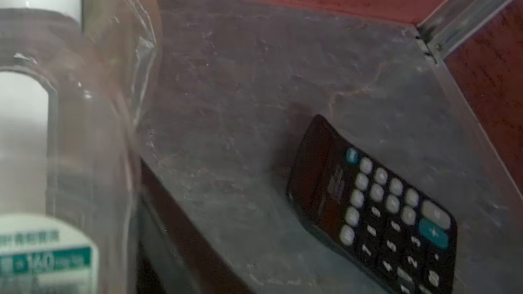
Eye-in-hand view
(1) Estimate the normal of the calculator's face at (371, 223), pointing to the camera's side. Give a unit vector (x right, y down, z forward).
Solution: (0.48, -0.35, -0.80)
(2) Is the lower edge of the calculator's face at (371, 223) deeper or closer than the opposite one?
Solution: closer
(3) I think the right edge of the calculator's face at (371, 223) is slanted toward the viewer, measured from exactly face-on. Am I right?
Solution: no
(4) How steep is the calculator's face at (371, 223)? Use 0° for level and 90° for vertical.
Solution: 8 degrees
